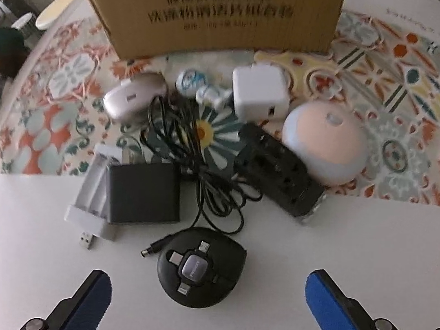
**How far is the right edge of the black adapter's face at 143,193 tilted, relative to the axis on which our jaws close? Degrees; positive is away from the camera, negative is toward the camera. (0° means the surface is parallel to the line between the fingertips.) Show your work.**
Normal (right, down, forward): x=0.10, y=-0.21, z=-0.97
Line between the fingertips: x=1.00, y=0.01, z=0.05
Result: 3

